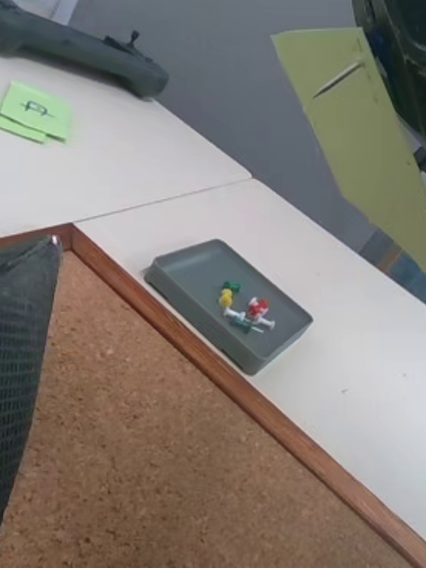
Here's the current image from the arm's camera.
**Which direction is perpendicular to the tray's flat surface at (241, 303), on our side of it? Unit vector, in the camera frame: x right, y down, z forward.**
(0.49, -0.74, -0.46)

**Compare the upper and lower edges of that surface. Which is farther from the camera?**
The upper edge

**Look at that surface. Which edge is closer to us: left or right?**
The left edge

